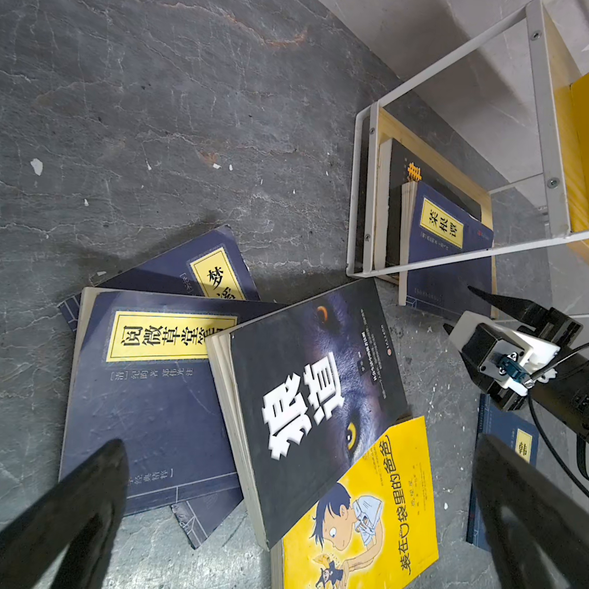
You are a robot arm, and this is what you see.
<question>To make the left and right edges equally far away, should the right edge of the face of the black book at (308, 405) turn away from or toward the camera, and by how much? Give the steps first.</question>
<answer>Normal (right, down, forward): x=0.71, y=-0.11, z=-0.70
Result: Turn it toward the camera by 48 degrees.</answer>
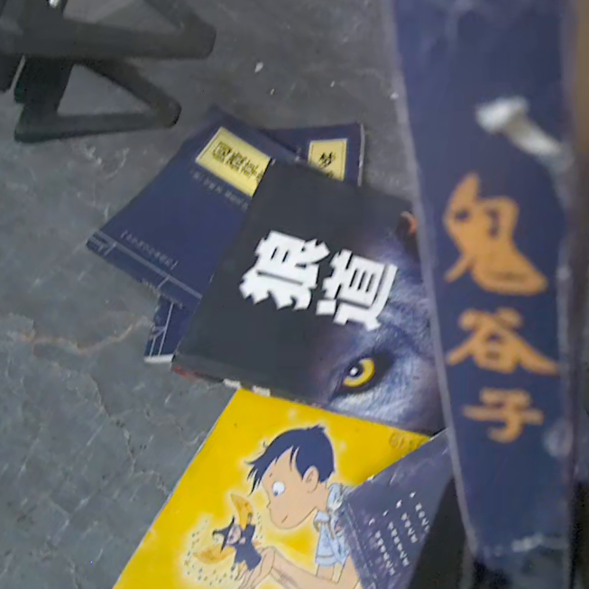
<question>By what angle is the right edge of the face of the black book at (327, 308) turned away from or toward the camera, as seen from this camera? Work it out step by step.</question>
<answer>Normal (right, down, forward): x=-0.09, y=-0.41, z=-0.91
Result: Toward by 3 degrees.</answer>
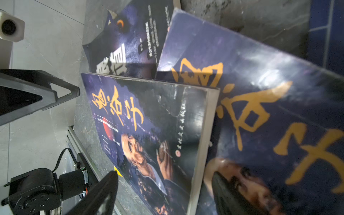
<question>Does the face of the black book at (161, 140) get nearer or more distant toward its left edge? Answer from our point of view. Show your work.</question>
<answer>Normal (right, down, forward): x=-0.63, y=0.19, z=-0.75
Result: More distant.</answer>
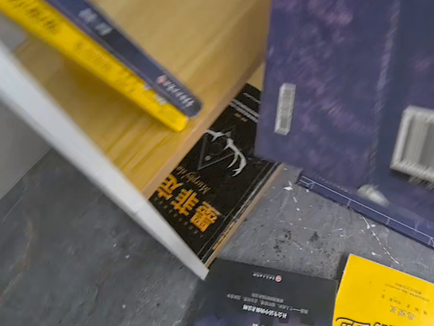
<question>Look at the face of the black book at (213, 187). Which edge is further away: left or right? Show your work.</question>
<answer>Normal (right, down, forward): x=-0.22, y=-0.47, z=-0.85
Result: Left.</answer>
